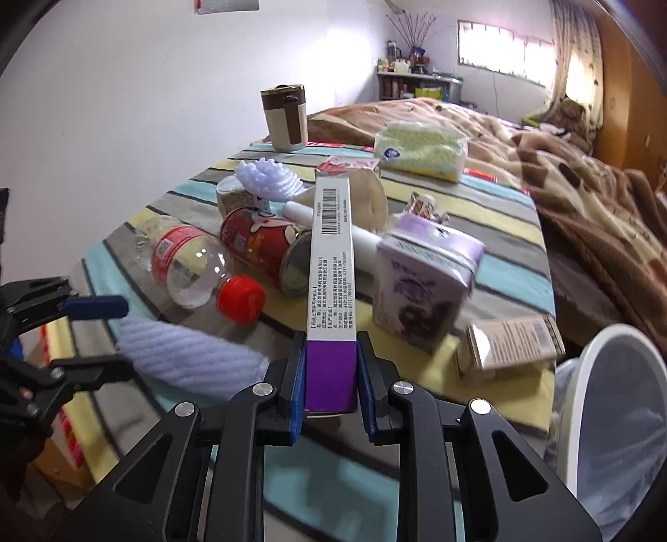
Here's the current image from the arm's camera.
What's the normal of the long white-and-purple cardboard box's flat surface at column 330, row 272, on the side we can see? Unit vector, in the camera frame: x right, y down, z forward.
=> x=0.06, y=-0.48, z=-0.87
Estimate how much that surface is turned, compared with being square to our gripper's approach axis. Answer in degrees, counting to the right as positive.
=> 3
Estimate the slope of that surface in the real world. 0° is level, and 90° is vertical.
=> 19°
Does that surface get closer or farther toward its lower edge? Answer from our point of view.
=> closer
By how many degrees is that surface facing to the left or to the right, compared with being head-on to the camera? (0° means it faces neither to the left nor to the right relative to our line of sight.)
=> right by 3°
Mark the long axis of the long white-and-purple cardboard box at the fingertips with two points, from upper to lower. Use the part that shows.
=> column 331, row 174 and column 331, row 415
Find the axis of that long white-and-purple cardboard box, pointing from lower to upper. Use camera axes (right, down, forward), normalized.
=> x=0.00, y=-0.88, z=0.47
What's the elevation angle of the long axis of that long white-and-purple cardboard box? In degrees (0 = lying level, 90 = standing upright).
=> 18°
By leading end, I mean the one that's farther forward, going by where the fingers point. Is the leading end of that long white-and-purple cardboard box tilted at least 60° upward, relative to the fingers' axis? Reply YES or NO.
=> NO
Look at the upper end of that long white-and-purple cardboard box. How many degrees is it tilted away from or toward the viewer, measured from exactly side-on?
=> away by 29°
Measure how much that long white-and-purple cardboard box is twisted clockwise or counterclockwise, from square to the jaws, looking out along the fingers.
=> CW by 1°
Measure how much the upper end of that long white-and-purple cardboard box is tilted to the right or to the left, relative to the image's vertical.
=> 0°
